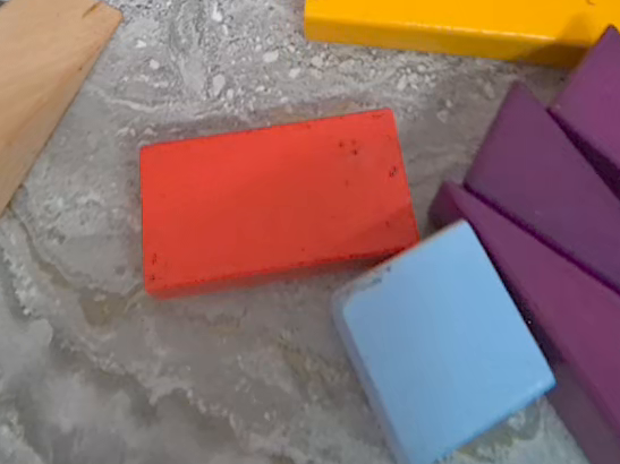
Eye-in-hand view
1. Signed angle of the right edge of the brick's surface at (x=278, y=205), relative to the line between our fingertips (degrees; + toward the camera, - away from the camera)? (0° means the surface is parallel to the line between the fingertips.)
3
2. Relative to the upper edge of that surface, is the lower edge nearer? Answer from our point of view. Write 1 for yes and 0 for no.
1
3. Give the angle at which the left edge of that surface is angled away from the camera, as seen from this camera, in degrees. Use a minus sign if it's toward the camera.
2
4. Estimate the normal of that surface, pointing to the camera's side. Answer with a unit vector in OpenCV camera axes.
[0.00, -0.17, -0.99]
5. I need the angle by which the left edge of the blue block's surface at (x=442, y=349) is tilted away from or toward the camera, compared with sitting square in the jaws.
Away by 3°
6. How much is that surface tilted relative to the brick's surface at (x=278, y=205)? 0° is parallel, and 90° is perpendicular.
1°
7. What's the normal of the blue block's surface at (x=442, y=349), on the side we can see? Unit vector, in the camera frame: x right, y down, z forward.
[0.00, -0.19, -0.98]
